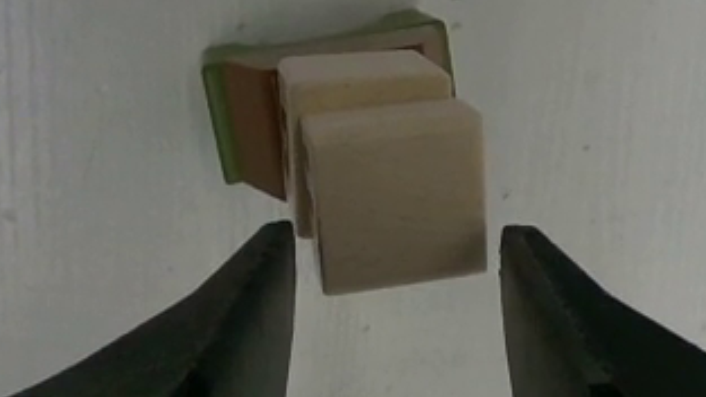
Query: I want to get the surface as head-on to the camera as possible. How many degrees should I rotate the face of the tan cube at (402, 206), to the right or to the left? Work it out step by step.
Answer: Normal (right, down, forward): (0.16, 0.25, -0.96)
Result: Turn it left by 13°
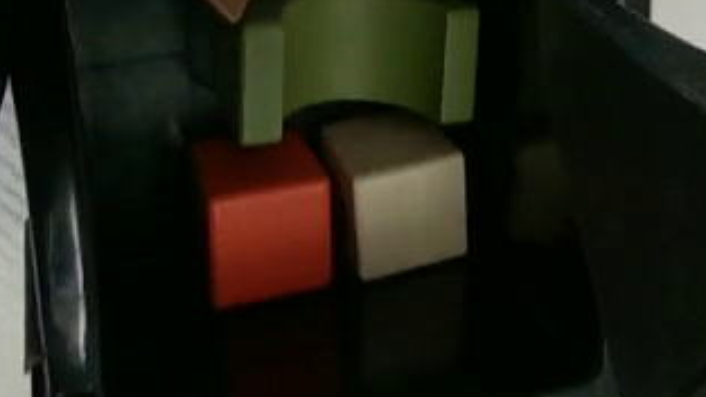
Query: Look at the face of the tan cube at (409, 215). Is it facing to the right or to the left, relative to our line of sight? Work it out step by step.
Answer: Normal (right, down, forward): (0.37, 0.40, -0.84)
Result: Right
